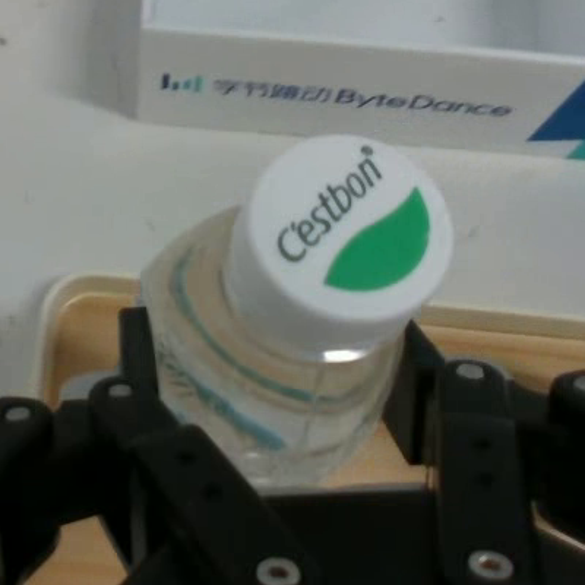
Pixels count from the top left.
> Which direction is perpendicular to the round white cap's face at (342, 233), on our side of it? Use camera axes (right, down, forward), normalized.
[0.19, -0.32, -0.93]
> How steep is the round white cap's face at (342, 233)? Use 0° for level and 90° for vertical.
3°.
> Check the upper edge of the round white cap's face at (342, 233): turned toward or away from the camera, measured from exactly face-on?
Away.
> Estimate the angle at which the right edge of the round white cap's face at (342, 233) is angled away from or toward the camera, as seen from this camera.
15° away.
